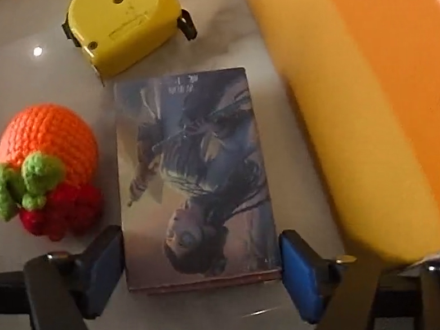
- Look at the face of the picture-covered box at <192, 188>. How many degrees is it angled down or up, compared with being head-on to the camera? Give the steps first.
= Normal (right, down, forward): (-0.02, -0.33, -0.94)
Result: 16 deg up.
